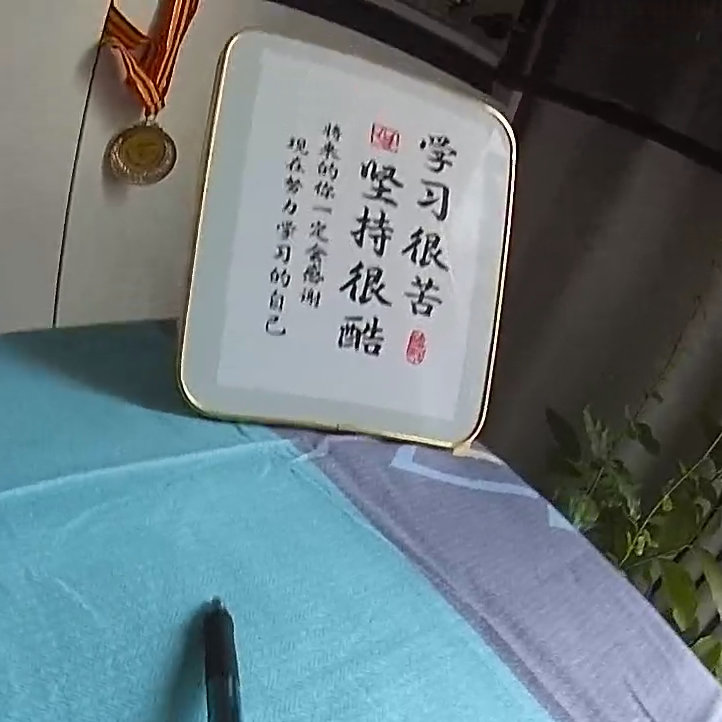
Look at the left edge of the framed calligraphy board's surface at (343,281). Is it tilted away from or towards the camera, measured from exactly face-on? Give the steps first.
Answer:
Normal (right, down, forward): [0.45, 0.00, -0.89]
Result: towards
